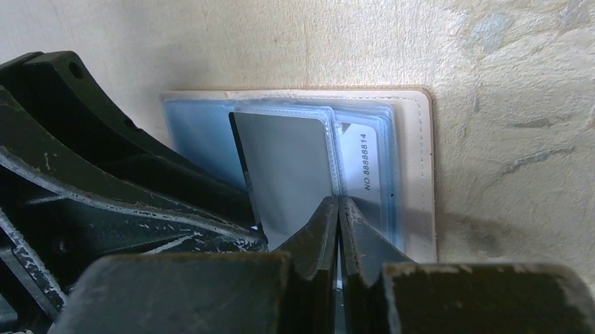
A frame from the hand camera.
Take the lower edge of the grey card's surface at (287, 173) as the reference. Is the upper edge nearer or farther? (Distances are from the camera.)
Nearer

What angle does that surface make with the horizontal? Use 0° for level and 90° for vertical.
4 degrees

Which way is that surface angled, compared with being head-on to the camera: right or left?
Left

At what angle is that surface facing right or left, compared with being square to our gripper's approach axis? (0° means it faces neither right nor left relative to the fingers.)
Left by 32 degrees

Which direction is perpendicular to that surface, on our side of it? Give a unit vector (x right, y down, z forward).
x=-0.60, y=0.39, z=-0.70

